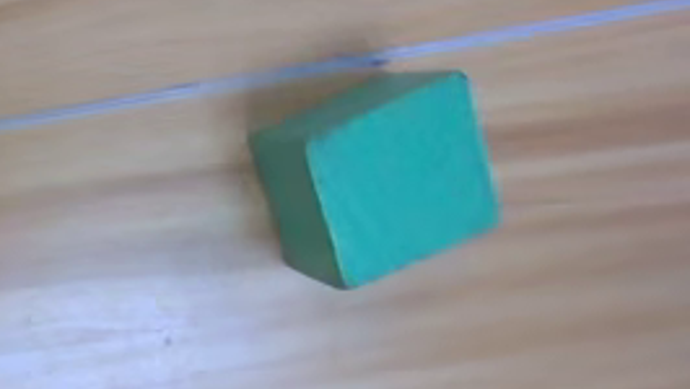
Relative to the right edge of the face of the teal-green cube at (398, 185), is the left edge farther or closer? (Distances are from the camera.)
closer

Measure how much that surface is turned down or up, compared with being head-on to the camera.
5 degrees down

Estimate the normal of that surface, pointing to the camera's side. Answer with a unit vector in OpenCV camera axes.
(0.37, 0.08, -0.93)

